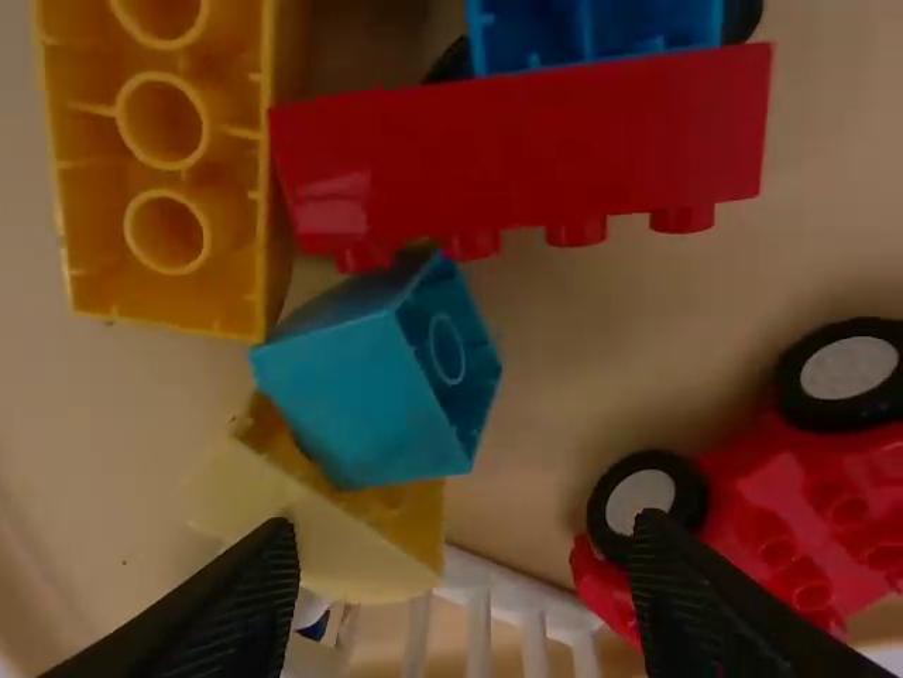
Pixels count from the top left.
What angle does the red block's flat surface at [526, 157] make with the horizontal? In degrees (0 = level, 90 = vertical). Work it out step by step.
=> Normal (right, down, forward): [-0.02, 0.37, -0.93]
Up: [-0.01, 0.37, -0.93]
Result: 1°
